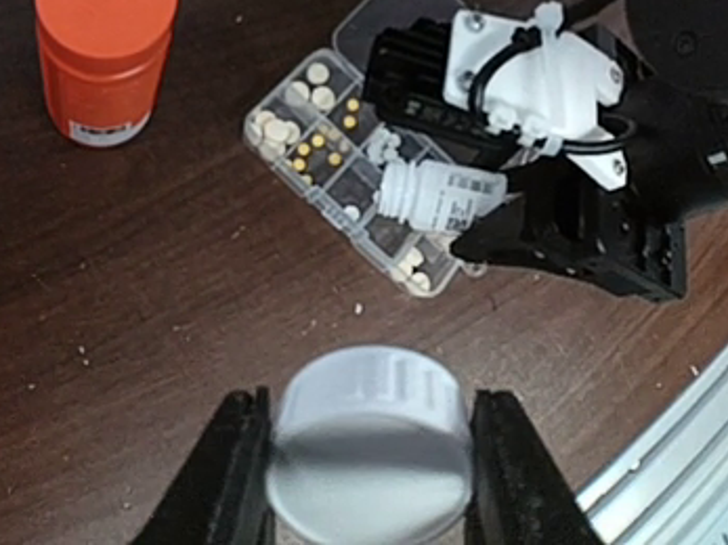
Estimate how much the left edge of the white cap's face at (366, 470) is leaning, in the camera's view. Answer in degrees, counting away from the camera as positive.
3
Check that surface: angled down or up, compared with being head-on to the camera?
down
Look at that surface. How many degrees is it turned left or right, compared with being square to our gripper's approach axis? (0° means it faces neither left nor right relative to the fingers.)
left by 3 degrees
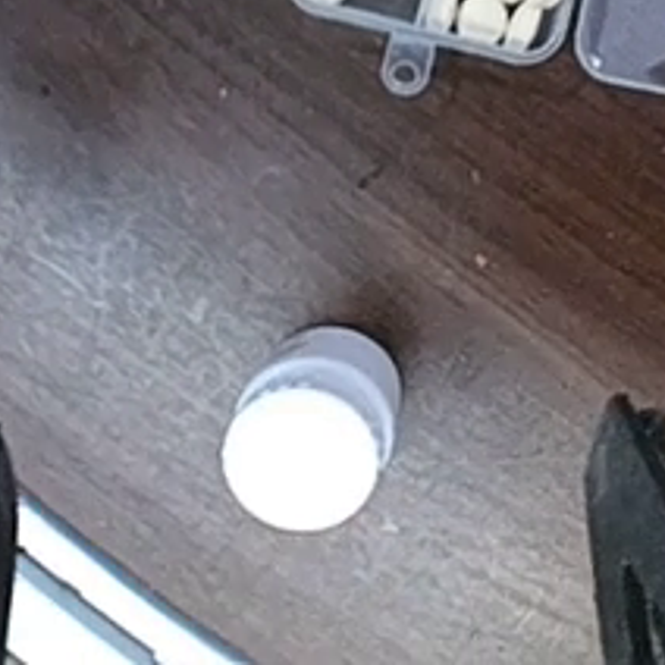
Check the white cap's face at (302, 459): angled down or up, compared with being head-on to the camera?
down
